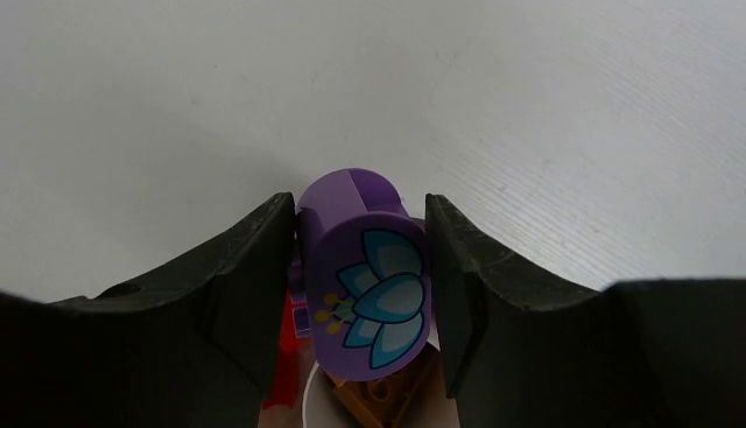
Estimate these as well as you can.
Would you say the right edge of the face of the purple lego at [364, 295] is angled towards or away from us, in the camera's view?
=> away from us
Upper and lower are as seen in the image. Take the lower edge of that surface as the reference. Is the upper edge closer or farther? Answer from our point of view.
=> closer
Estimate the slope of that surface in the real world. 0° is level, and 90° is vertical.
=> 28 degrees
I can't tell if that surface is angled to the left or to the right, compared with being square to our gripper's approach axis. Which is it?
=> to the right
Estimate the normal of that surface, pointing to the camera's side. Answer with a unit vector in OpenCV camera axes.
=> [0.19, 0.40, -0.89]
